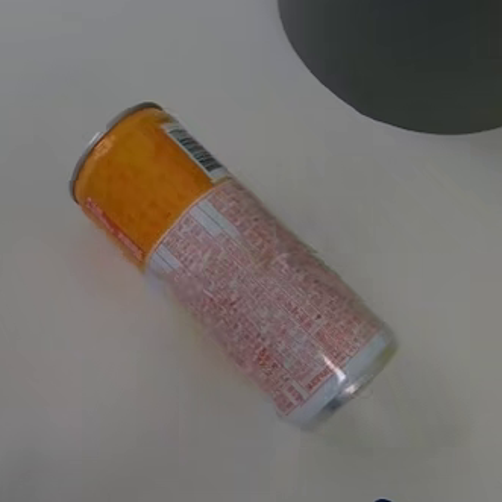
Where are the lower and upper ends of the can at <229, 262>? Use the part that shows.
<355, 394> and <101, 130>
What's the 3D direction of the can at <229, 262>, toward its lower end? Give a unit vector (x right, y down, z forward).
x=0.69, y=0.71, z=-0.17
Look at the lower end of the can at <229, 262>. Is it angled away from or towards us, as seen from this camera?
towards
